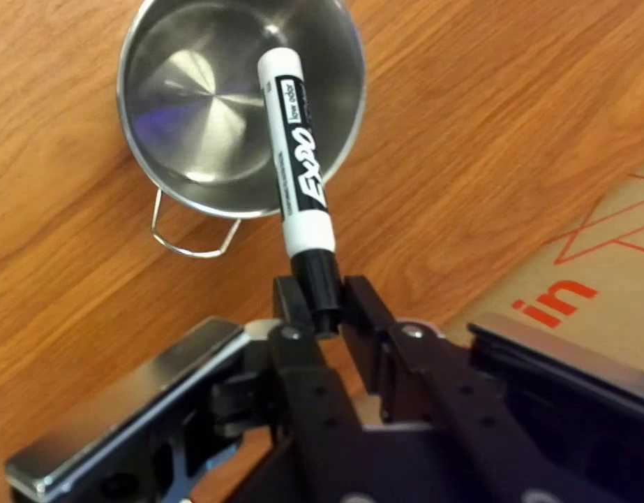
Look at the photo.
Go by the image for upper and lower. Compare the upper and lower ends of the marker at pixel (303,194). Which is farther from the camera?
the upper end

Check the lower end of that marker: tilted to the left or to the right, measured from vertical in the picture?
to the right

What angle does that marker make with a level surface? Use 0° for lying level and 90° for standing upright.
36 degrees

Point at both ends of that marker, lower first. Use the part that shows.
(329,333) and (276,48)

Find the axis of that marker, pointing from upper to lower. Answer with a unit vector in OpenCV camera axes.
(0.18, 0.93, -0.33)

